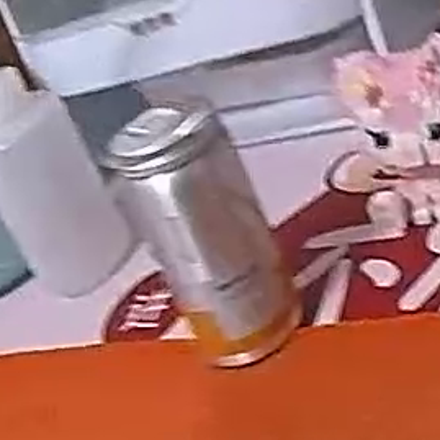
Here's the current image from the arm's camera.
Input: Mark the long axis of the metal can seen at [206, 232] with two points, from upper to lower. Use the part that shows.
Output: [153, 105] and [263, 358]
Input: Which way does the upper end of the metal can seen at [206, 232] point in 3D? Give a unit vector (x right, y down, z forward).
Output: (-0.39, -0.84, -0.37)
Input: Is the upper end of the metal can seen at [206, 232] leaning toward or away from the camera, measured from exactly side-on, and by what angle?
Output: Toward the camera by 23 deg.
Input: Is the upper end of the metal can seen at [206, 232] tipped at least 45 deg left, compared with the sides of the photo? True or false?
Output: False.
